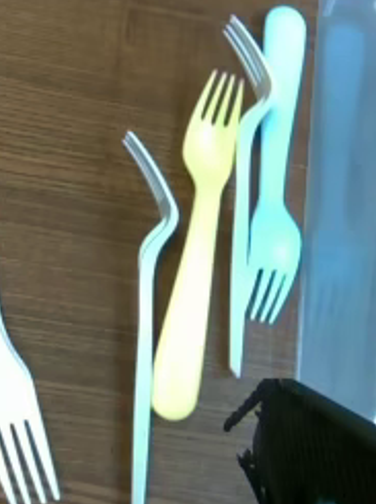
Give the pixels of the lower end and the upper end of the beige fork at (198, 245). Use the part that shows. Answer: (172, 420) and (222, 73)
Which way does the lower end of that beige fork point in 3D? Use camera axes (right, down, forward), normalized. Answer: (-0.15, 0.96, -0.22)
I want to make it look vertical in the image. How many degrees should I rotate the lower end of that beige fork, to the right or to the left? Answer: turn it 8° to the right
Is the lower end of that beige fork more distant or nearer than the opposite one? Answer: nearer
